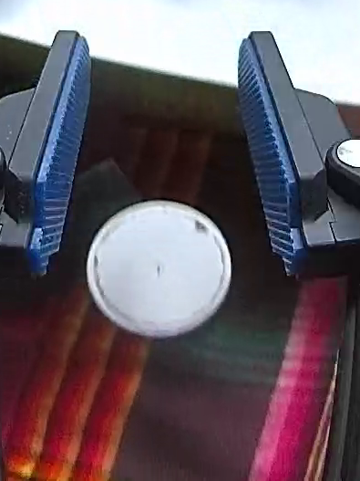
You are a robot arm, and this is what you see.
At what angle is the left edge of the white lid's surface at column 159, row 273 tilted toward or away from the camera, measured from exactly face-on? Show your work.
Normal (right, down, forward): [-0.04, -0.20, -0.98]
Result: 4° away
